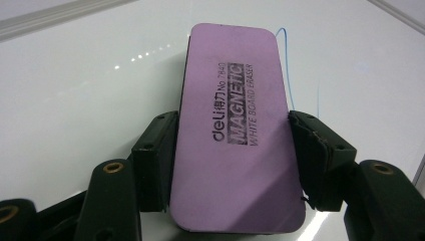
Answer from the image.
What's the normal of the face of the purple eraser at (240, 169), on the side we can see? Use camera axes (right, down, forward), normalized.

[0.13, -0.43, -0.89]

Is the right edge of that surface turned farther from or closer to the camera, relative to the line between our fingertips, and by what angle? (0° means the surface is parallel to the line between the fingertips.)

8 deg farther.

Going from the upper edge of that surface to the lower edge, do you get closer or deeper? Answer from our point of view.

Closer.

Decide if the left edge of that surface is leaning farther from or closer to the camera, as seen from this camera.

Closer.

